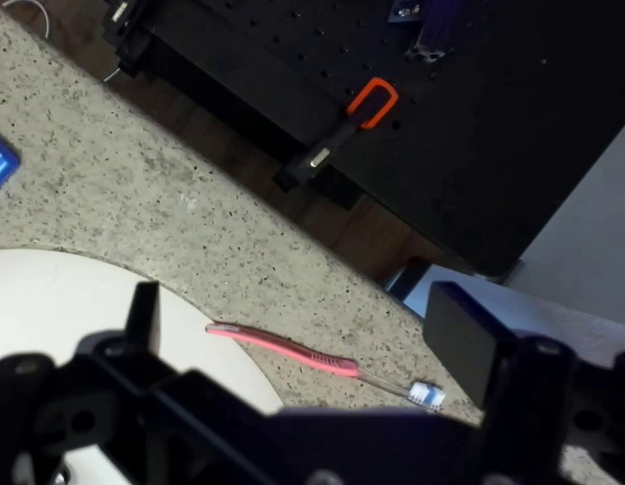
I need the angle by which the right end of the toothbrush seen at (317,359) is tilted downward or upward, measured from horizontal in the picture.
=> 20° down.
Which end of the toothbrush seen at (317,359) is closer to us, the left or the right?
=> Left.
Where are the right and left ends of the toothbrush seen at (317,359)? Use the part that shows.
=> (442,405) and (208,319)
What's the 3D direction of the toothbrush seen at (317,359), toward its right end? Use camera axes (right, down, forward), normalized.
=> (0.88, 0.36, 0.31)
